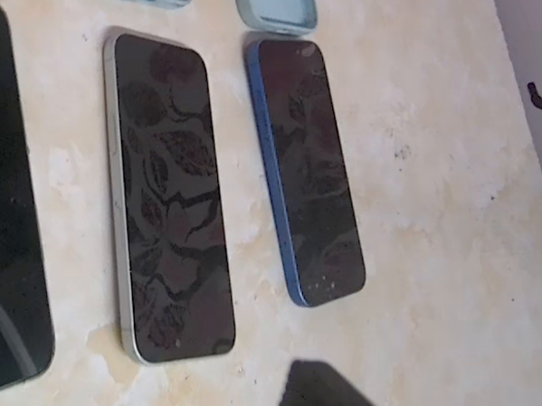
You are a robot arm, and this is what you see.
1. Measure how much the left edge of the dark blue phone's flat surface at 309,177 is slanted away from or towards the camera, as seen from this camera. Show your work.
Normal (right, down, forward): x=0.81, y=-0.08, z=-0.58
Result: Towards by 58 degrees
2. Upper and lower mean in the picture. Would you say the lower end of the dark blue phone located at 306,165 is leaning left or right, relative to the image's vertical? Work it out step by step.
Ends: lower 330,306; upper 284,35
Result: Right
